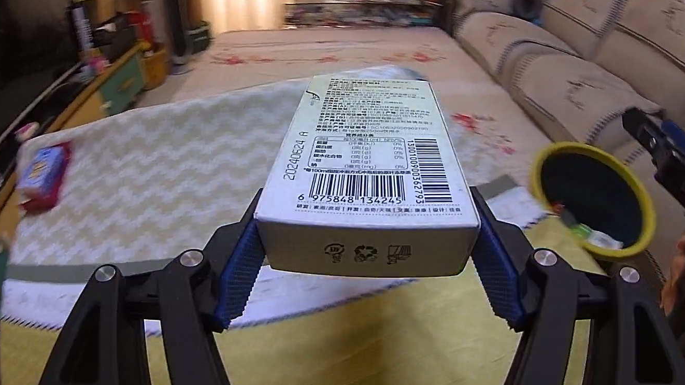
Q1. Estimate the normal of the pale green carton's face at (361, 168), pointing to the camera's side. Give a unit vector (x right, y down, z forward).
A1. x=-0.03, y=-0.71, z=-0.70

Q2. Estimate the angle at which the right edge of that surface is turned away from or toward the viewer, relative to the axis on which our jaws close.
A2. 0°

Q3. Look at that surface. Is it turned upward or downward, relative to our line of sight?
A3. upward

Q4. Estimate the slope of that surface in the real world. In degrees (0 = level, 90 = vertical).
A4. 3°

